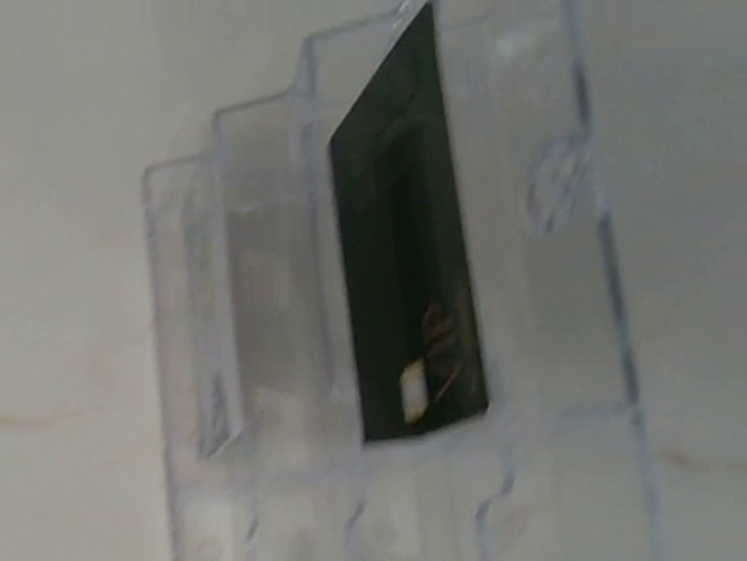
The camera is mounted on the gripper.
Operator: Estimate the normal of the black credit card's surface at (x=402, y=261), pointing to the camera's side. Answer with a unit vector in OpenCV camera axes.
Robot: (-0.92, -0.01, -0.39)
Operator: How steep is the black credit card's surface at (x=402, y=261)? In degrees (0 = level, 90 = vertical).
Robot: 71 degrees
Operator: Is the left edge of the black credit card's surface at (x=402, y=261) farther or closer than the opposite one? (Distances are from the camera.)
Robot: Farther
